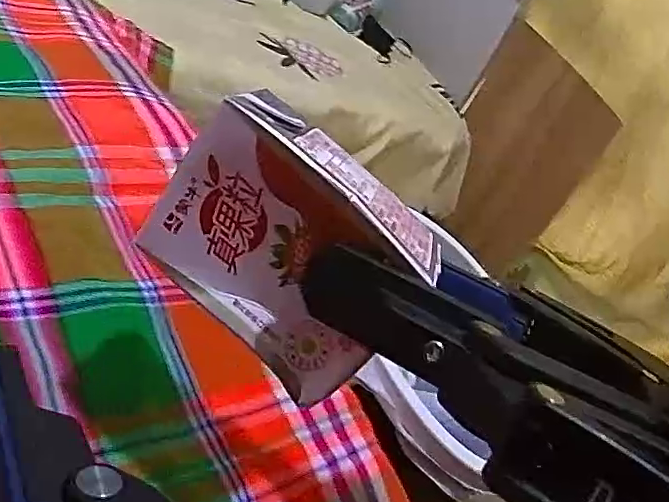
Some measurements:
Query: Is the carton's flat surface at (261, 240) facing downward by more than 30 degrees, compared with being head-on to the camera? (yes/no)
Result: no
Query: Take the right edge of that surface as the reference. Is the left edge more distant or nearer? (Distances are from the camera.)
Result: more distant
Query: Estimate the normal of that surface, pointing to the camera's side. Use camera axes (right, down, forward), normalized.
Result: (-0.14, 0.28, -0.95)
